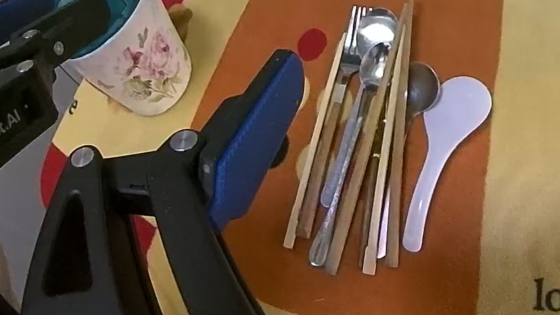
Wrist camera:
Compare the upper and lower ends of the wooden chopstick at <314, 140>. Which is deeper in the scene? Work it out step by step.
Ends: upper <345, 32>; lower <288, 248>
Axis, lower to upper (right, down, forward): x=0.30, y=-0.93, z=0.22
Result: Upper
